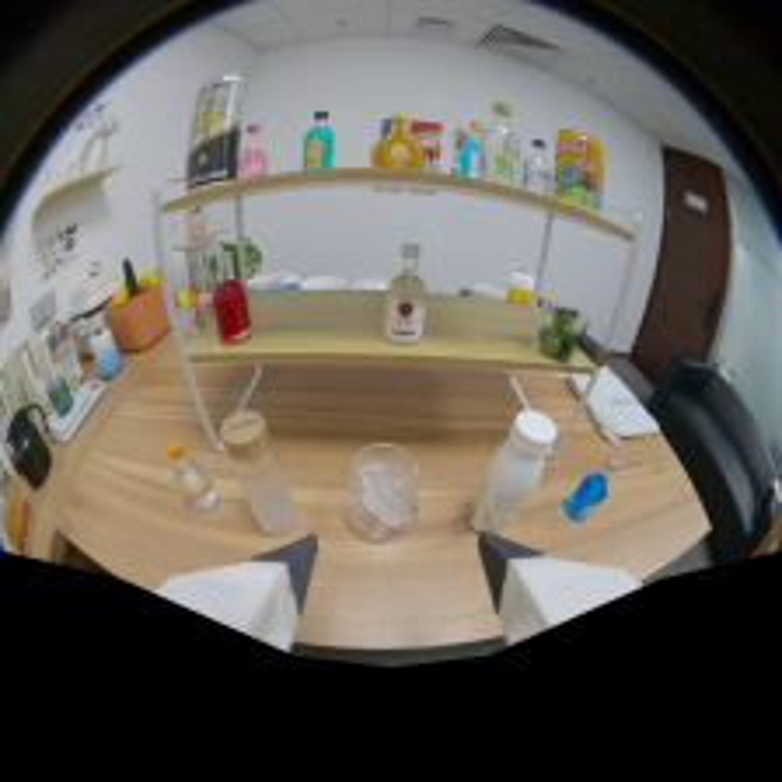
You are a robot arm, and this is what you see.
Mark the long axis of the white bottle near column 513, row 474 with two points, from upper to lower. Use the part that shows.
column 540, row 414 and column 482, row 532
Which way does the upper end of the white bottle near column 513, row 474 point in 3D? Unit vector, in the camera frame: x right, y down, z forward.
(0.10, -0.85, -0.51)
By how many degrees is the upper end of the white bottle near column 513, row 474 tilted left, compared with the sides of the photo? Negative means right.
-26
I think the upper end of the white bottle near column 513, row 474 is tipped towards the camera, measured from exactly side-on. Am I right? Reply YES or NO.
YES
